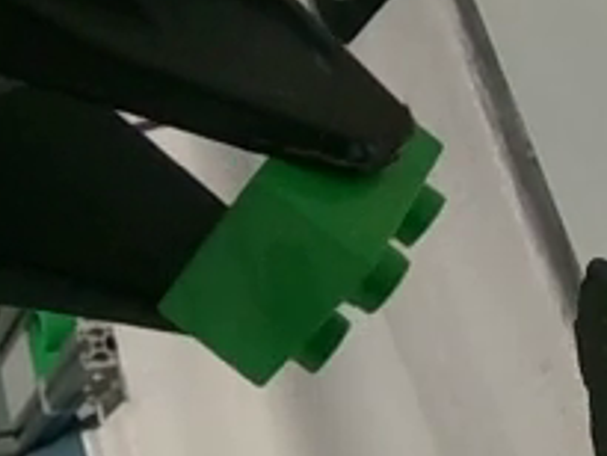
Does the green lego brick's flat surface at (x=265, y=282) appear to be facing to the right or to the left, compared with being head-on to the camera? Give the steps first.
Normal (right, down, forward): x=-0.38, y=0.46, z=-0.80
Result: to the left
